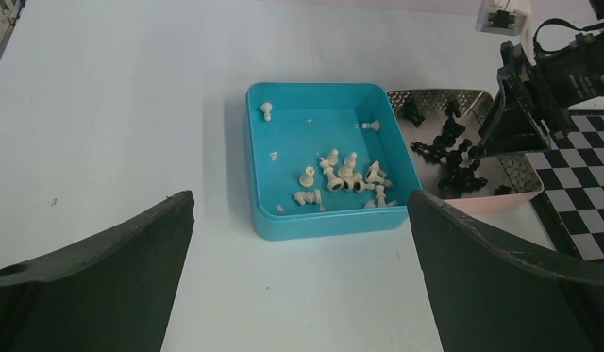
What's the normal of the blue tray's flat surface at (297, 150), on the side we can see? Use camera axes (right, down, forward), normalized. (0.14, -0.51, -0.85)
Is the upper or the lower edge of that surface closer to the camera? the lower edge
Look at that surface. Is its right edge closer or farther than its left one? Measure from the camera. farther
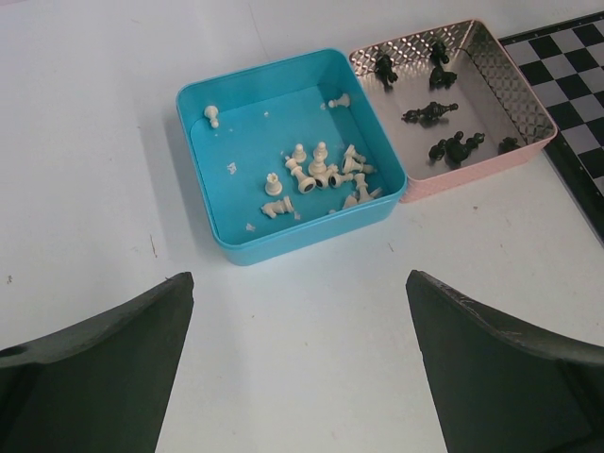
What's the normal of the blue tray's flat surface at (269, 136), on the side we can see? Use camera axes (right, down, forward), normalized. (-0.01, -0.35, -0.94)
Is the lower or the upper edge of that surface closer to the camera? the lower edge
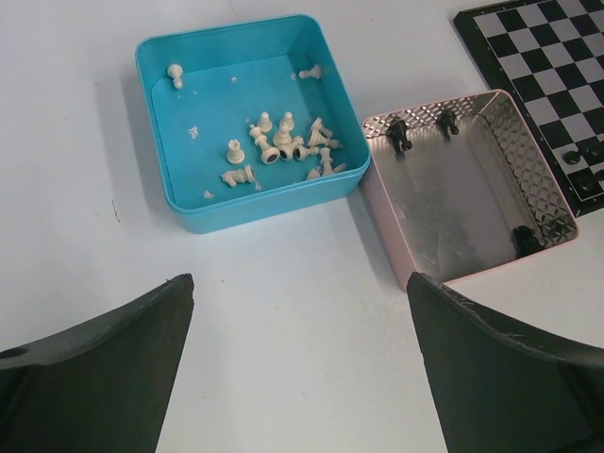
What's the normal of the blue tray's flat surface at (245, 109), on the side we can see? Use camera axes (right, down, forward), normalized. (0.09, -0.31, -0.95)
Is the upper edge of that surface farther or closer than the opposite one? farther
